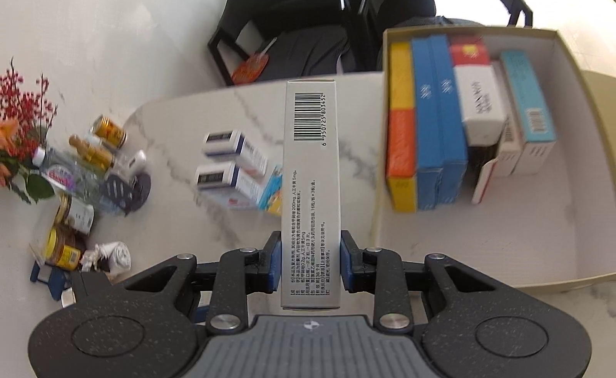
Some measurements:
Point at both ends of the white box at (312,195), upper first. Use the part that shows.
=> (312,79) and (311,310)
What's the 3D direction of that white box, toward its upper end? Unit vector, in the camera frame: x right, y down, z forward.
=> [0.01, -0.97, 0.23]
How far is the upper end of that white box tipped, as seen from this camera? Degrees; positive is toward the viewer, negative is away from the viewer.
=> -14
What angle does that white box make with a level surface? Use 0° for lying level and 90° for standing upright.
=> 11°
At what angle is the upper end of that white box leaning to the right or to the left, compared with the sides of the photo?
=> 0°
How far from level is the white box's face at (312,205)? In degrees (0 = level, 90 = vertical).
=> 23°
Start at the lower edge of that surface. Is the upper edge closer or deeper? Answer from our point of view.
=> deeper
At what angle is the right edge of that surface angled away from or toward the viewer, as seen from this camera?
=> 0°
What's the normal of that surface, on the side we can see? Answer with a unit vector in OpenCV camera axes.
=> [-0.02, -0.22, -0.97]
